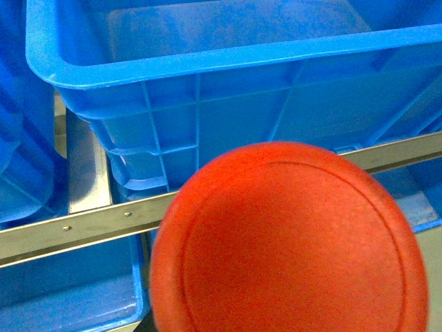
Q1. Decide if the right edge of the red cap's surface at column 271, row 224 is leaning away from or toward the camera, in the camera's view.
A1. Away.

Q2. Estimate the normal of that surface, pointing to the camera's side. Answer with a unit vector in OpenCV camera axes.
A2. (0.07, -0.23, -0.97)

